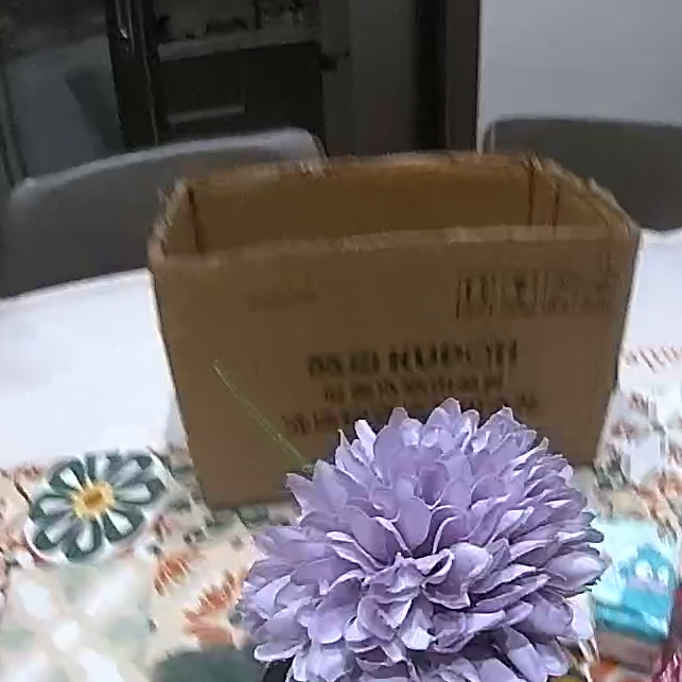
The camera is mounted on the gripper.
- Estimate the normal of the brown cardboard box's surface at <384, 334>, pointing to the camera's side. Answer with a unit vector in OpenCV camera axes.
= (0.09, 0.52, -0.85)
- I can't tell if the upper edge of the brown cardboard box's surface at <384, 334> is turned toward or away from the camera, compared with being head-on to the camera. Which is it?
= Toward the camera
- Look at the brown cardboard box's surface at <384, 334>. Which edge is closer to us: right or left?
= The left edge
